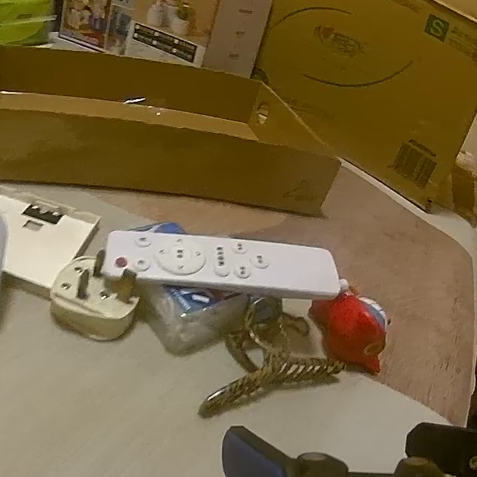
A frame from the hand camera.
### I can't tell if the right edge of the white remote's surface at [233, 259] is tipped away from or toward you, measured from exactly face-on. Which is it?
Away

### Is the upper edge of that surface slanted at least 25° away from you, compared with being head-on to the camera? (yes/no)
Yes

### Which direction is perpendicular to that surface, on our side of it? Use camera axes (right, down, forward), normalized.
[0.21, -0.69, -0.69]

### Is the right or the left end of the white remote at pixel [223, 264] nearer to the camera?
Left

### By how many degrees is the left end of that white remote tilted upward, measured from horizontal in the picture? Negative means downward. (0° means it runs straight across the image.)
7

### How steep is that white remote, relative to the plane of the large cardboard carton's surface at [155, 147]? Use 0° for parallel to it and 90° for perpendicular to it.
14°

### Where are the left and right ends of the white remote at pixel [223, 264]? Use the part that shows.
[104, 250] and [341, 280]

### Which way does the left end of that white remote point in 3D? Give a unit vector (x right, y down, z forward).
[-0.98, -0.12, -0.18]

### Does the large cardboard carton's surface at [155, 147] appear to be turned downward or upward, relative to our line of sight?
Down

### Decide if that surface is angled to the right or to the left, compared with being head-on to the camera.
Right

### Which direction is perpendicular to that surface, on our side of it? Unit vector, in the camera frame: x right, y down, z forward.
[0.30, 0.62, -0.72]

